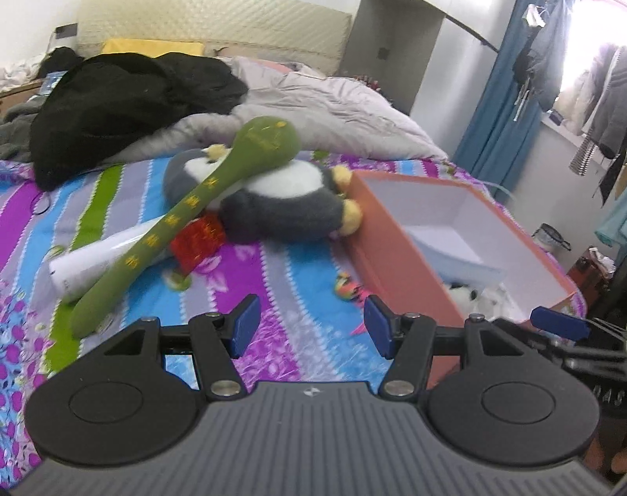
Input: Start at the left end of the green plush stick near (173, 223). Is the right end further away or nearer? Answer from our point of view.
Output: further away
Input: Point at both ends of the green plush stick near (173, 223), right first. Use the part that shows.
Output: (291, 124) and (71, 333)
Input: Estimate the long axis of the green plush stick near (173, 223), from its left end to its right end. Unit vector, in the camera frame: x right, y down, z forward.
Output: x=0.54, y=-0.69, z=0.48
